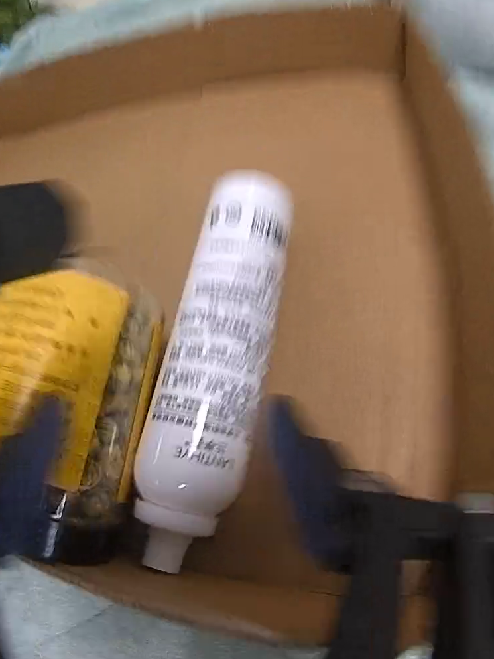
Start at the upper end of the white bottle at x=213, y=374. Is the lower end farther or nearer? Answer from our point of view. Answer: Nearer.
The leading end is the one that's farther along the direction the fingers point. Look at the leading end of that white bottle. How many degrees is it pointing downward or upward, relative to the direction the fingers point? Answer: Up by 49 deg.
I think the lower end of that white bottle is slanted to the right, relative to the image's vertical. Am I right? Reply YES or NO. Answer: NO
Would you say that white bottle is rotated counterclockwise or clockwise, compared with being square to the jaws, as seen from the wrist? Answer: CW.
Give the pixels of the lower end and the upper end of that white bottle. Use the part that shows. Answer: x=164, y=572 and x=251, y=171
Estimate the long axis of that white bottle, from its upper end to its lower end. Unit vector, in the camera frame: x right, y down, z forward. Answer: x=-0.16, y=0.91, z=-0.38
